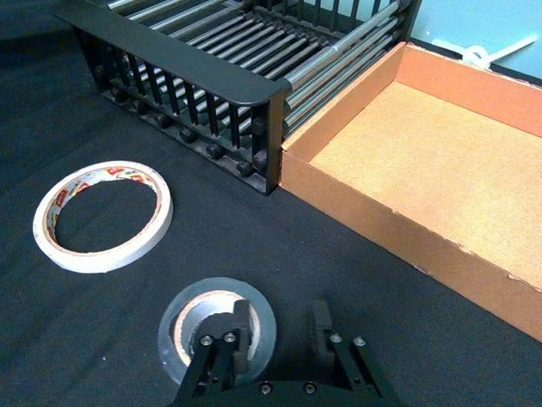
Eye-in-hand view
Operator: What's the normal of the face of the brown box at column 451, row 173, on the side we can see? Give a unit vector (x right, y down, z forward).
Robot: [0.01, -0.64, -0.77]
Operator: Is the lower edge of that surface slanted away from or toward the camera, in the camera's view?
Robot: Toward the camera.
